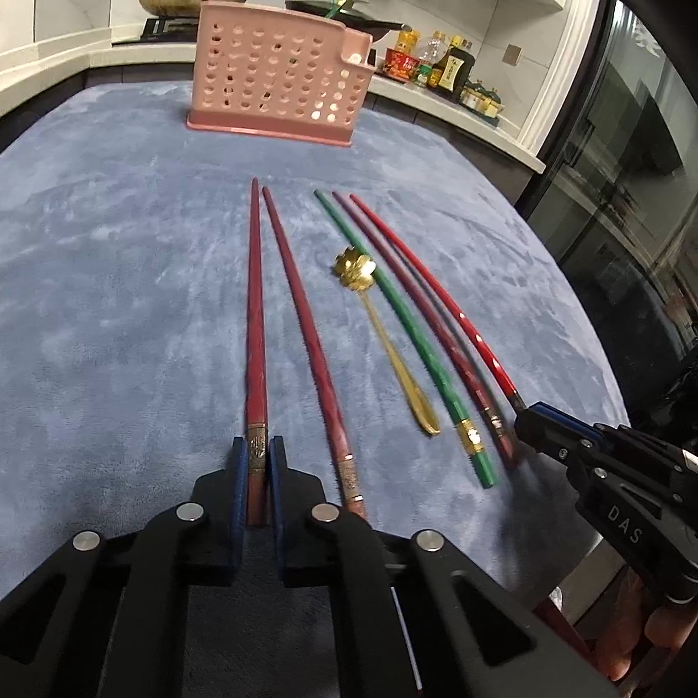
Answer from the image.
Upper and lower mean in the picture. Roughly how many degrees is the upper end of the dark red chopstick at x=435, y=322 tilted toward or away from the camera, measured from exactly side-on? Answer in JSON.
{"direction": "away", "degrees": 22}
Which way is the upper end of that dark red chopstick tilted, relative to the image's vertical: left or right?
Left.
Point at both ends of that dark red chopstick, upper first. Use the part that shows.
x=333, y=192 and x=514, y=465
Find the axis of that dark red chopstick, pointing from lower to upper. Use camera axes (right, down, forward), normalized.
x=-0.45, y=-0.81, z=0.37
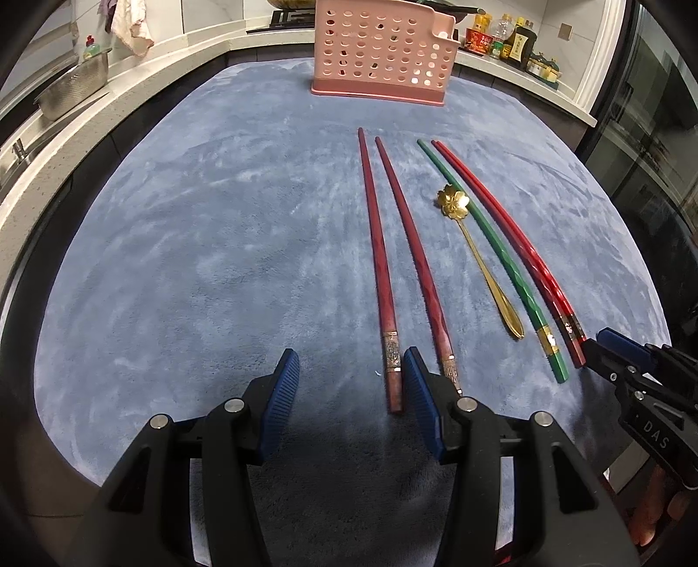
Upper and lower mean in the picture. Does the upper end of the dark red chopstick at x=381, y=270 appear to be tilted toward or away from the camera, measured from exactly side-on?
Away.
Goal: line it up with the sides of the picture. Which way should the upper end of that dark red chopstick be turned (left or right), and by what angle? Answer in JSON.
{"turn": "right", "degrees": 7}
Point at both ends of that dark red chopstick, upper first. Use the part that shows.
x=359, y=128 and x=396, y=413
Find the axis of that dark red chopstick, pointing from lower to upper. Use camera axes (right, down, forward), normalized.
x=-0.05, y=-0.87, z=0.50
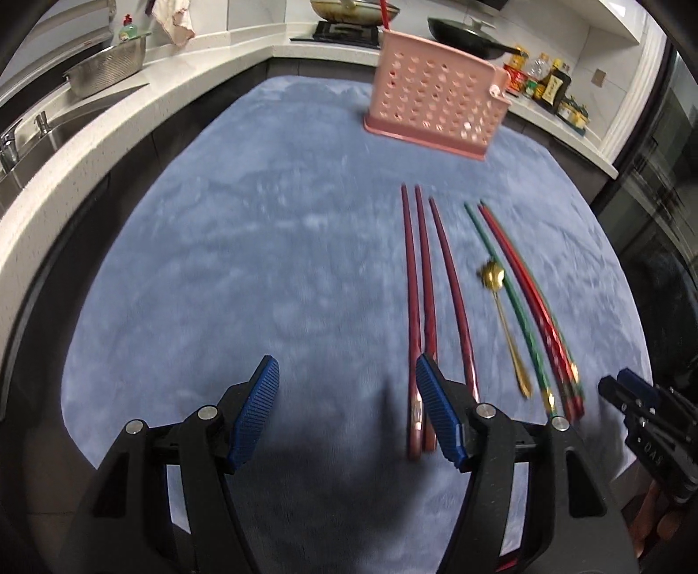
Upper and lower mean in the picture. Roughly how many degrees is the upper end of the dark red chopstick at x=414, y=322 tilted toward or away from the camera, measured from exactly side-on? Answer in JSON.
{"direction": "away", "degrees": 32}
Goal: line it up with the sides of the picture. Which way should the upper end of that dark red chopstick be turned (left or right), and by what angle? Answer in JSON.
{"turn": "right", "degrees": 2}
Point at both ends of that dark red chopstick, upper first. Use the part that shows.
x=403, y=184 and x=412, y=459
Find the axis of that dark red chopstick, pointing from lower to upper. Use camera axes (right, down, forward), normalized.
x=0.07, y=-0.85, z=0.52
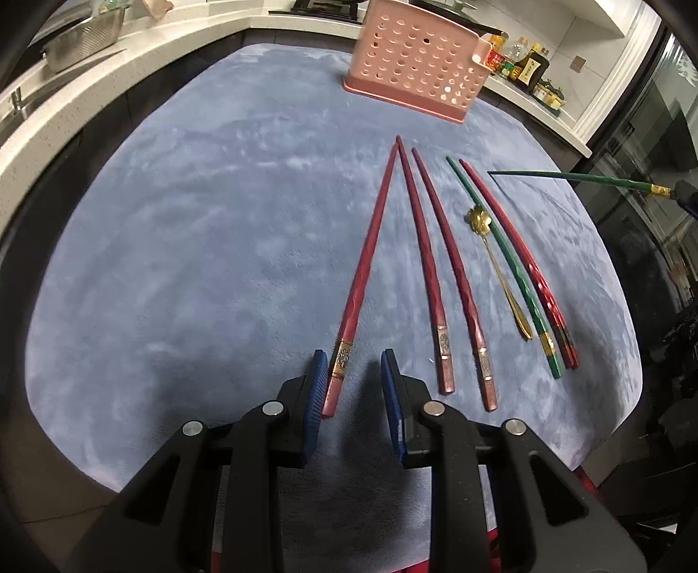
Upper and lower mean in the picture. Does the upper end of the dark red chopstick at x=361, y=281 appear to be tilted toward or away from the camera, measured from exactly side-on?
Away.
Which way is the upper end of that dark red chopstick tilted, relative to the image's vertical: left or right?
Right.
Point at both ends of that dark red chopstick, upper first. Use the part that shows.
x=395, y=143 and x=325, y=418
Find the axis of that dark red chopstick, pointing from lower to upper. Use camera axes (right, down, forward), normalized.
x=0.23, y=-0.83, z=0.51
